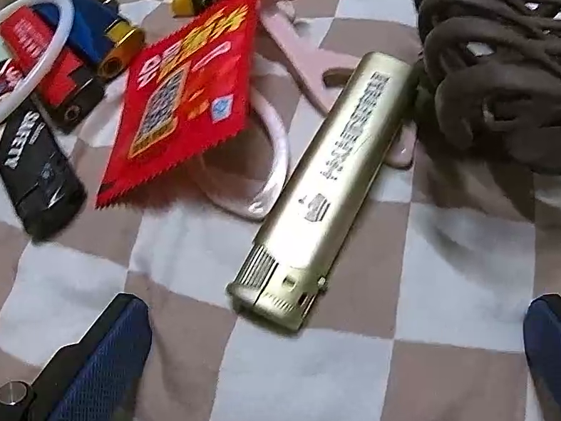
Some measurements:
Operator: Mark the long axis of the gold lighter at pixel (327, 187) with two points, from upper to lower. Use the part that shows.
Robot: (394, 57) and (260, 318)
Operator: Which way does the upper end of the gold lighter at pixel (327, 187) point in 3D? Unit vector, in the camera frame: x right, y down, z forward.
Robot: x=0.46, y=-0.84, z=0.27
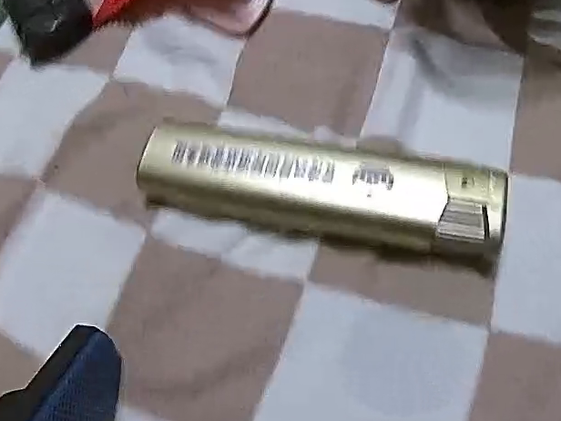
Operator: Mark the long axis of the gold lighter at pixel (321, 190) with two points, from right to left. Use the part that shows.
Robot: (504, 223) and (139, 155)
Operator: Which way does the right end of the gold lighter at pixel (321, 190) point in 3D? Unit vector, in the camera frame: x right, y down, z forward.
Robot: x=0.94, y=0.19, z=-0.27
